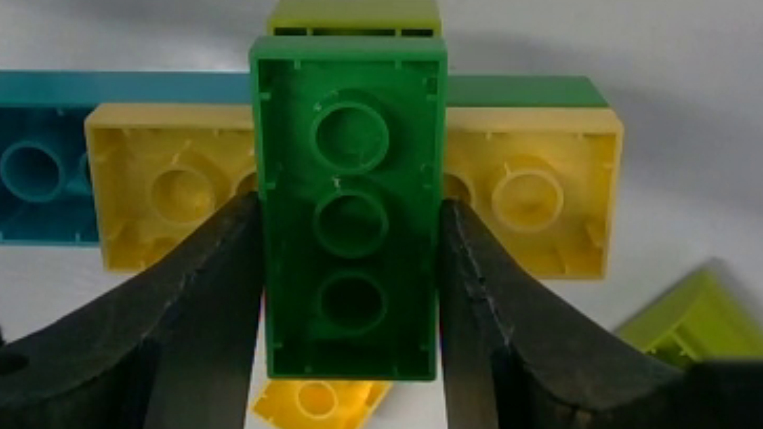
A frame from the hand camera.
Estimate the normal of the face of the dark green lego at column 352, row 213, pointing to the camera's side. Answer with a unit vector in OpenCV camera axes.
x=-0.04, y=0.43, z=-0.90
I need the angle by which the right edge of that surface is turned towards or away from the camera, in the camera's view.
towards the camera by 4 degrees
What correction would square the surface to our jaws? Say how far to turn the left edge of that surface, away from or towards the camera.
turn it towards the camera by 1 degree
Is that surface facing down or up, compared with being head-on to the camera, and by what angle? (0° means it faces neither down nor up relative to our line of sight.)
down by 26 degrees
